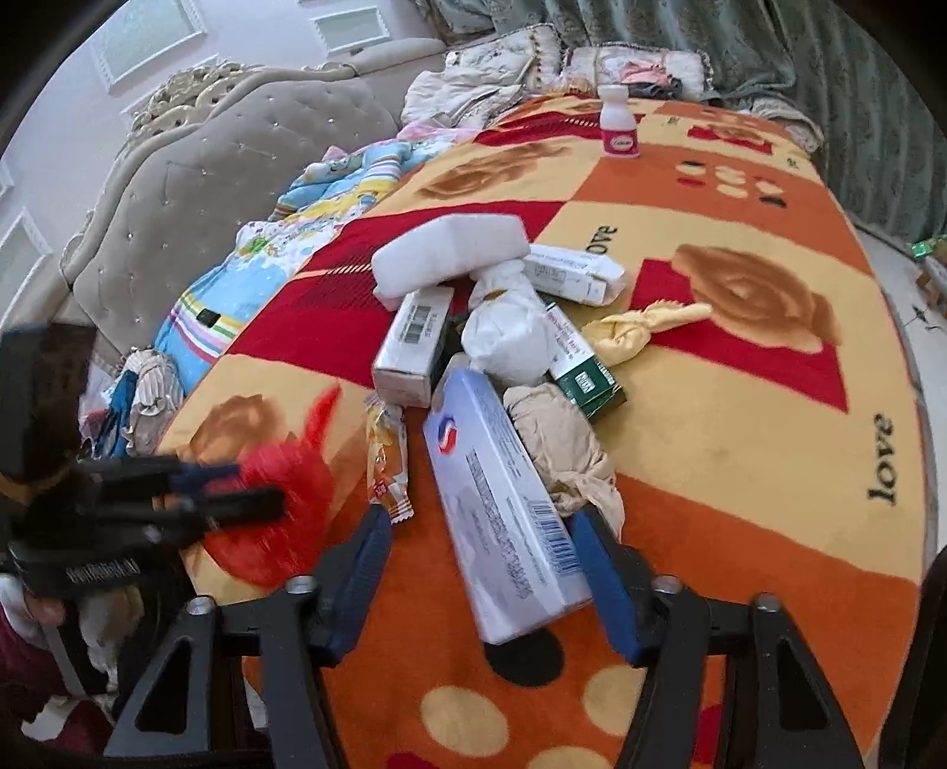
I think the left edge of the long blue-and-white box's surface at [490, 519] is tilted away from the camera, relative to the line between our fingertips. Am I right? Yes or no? Yes.
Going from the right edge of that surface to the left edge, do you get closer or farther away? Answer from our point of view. Farther away.
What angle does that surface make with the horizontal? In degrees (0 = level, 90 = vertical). 38°.
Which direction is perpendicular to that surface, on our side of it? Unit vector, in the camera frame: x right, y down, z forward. (-0.78, -0.20, -0.59)
